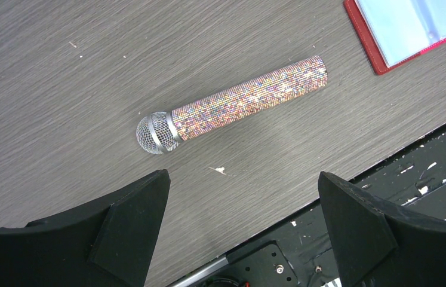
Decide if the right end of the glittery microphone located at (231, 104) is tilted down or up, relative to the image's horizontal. up
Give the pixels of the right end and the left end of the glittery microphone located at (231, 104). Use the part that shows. (325, 67) and (138, 141)
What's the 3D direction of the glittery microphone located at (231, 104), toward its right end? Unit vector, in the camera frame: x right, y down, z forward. x=0.93, y=-0.37, z=-0.09
